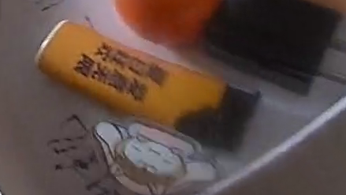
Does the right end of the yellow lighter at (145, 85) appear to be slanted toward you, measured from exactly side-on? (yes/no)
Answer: yes
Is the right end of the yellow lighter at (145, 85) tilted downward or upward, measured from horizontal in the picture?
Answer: down
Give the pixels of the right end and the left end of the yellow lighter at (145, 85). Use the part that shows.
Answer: (247, 126) and (46, 36)
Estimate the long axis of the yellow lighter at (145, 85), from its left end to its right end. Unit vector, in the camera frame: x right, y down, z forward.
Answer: (0.90, 0.39, -0.20)
